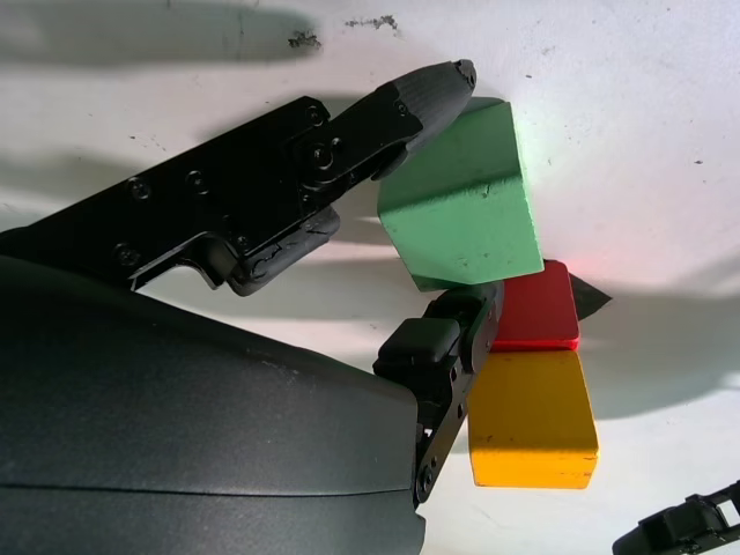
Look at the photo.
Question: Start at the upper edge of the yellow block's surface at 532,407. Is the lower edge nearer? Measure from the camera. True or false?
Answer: true

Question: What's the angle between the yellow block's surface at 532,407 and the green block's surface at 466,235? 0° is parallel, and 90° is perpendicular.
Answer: 88 deg

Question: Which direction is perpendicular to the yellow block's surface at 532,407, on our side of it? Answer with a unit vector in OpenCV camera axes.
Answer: (-0.22, -0.64, -0.73)

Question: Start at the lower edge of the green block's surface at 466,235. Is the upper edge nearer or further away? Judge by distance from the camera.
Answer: nearer

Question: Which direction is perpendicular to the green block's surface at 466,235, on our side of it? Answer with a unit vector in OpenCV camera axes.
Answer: (-0.11, 0.74, -0.66)

